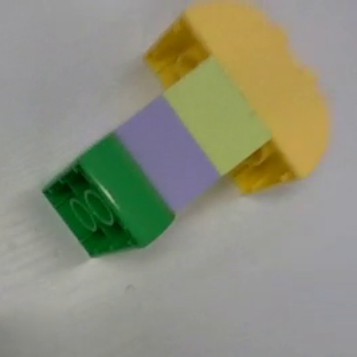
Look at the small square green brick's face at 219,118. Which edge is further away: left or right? right
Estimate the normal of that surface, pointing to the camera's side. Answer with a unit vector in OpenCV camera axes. (0.42, -0.18, -0.89)
